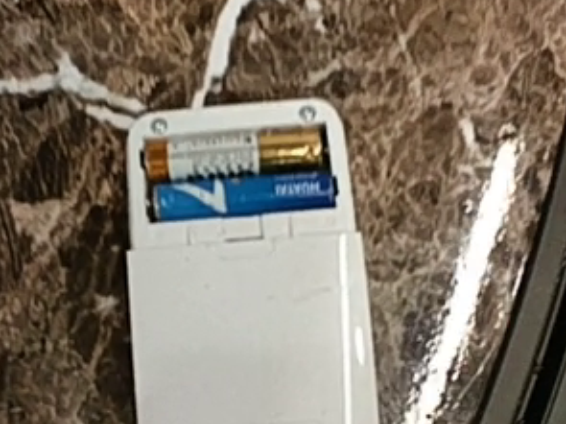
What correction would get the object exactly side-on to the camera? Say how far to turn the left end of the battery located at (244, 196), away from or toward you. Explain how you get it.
Ends: left (153, 204); right (335, 189)
Axis, right to left (right, down, forward): (-1.00, 0.08, -0.05)
Result: 0 degrees
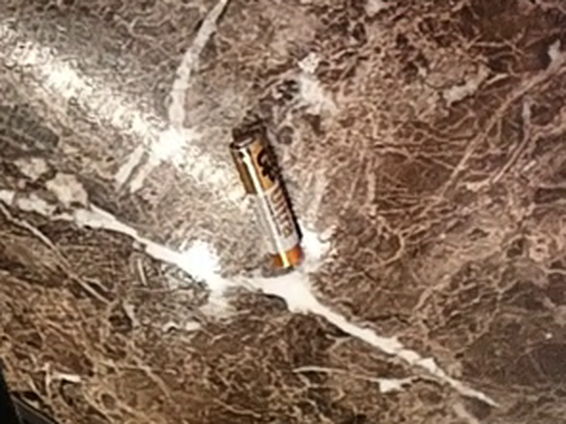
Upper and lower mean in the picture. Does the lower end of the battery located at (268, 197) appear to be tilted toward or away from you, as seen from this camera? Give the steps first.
Ends: lower (292, 268); upper (242, 127)
Axis, upper to lower (right, down, forward): (0.32, 0.84, 0.44)
Result: away
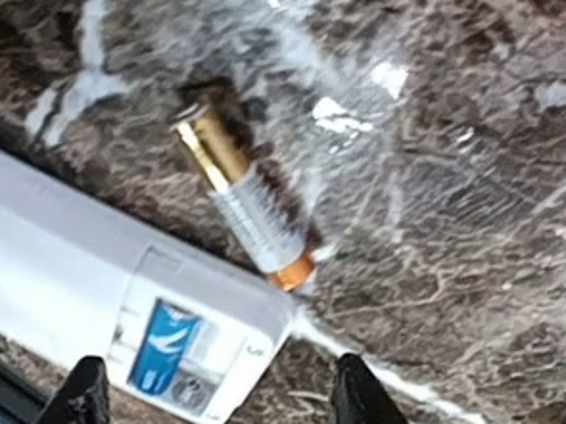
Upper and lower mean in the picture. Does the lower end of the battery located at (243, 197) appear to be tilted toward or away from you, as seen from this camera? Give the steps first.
Ends: lower (303, 283); upper (184, 111)
Axis, upper to lower (right, down, forward): (0.49, 0.73, 0.47)
Result: away
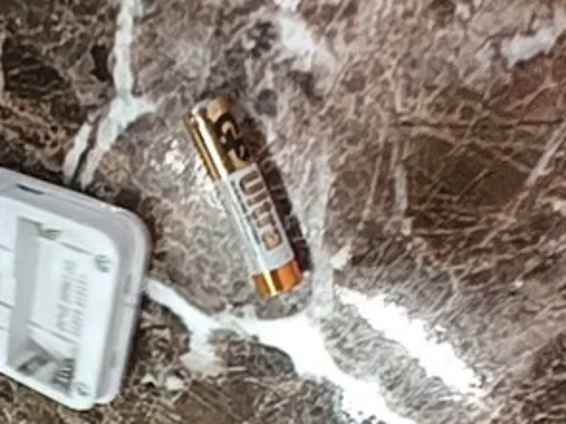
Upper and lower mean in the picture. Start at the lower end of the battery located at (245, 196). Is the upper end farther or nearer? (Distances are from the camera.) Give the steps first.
Ends: upper (202, 102); lower (285, 292)
Axis, lower to upper (right, down, forward): (-0.38, -0.91, -0.18)
Result: nearer
